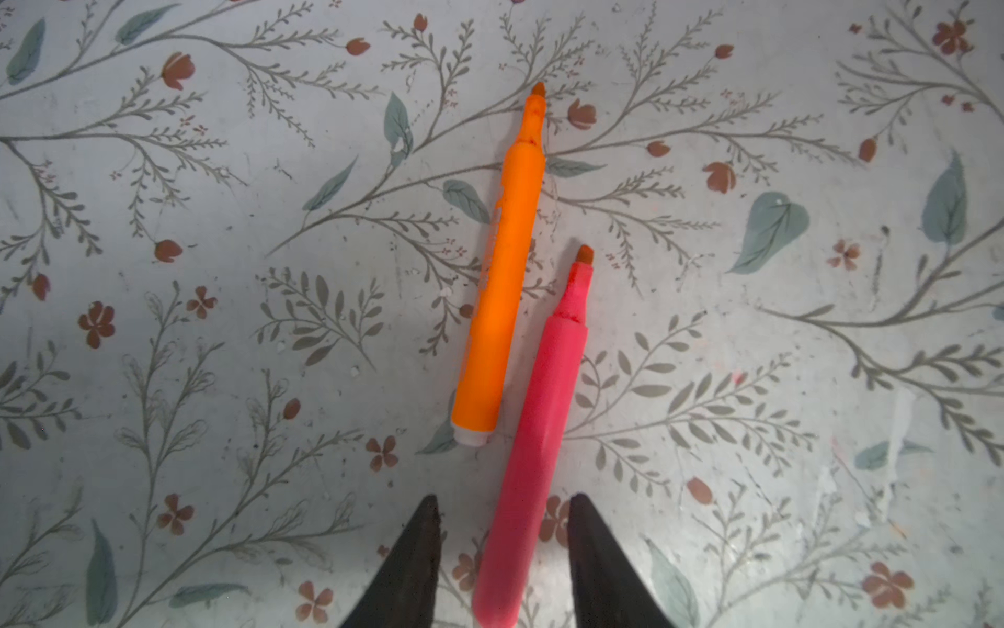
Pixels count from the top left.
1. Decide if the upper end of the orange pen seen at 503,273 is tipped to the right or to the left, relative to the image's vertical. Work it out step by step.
Ends: upper 540,82; lower 470,445
Result: right
